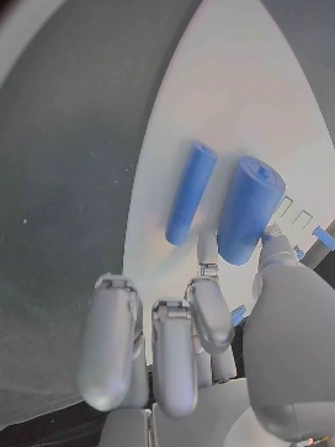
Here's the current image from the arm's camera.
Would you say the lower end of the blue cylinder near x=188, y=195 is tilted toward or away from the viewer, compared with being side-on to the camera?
Away.
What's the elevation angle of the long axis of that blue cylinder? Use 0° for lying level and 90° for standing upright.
2 degrees.
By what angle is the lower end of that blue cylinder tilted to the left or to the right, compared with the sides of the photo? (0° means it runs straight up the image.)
20 degrees left.
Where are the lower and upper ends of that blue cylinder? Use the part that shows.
x=172, y=243 and x=208, y=146
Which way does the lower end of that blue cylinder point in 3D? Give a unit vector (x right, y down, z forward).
[-0.28, 0.79, 0.54]
